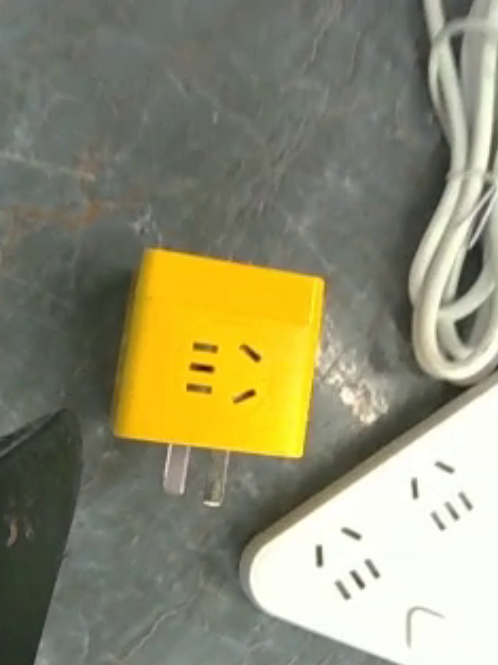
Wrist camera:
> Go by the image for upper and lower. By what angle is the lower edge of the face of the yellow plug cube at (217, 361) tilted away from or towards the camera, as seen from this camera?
towards by 1 deg
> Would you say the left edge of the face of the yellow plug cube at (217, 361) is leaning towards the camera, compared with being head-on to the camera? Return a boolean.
true
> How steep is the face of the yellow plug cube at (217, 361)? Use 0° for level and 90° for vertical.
1 deg
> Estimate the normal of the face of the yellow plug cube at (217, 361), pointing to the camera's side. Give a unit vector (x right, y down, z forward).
(0.18, -0.05, -0.98)
